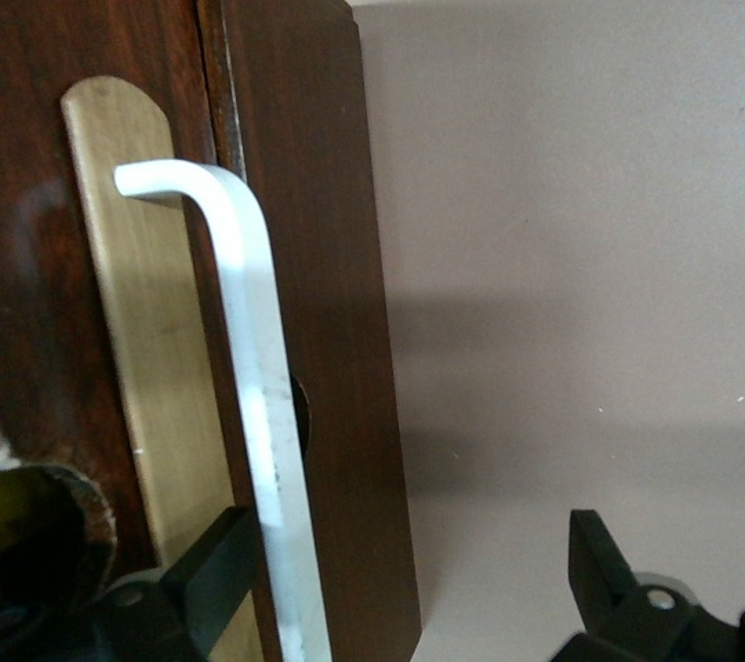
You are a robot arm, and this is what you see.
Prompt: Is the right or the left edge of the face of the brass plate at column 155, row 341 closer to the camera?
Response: The left edge.

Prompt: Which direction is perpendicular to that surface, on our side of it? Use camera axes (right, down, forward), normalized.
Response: [0.90, -0.06, -0.43]

